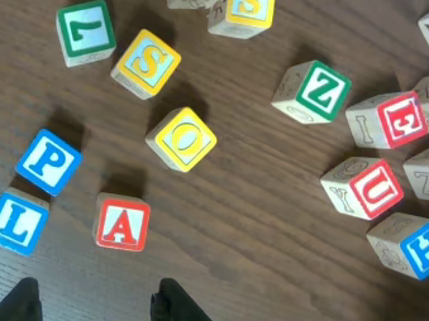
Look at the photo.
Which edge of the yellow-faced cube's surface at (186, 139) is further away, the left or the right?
right
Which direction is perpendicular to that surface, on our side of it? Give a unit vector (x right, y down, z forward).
x=0.33, y=0.07, z=-0.94
